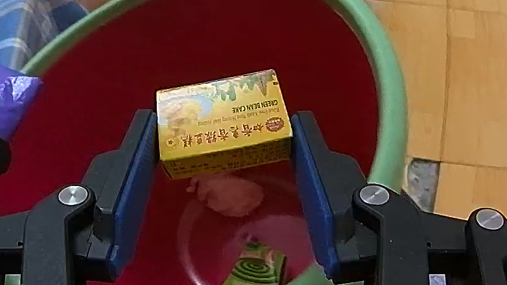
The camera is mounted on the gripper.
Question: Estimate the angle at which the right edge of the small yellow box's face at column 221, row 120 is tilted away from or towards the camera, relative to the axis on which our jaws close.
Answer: 7 degrees towards the camera

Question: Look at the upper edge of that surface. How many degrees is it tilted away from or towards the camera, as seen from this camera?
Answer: 29 degrees away from the camera

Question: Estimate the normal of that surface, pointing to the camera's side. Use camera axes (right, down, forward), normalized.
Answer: (-0.06, -0.42, -0.90)

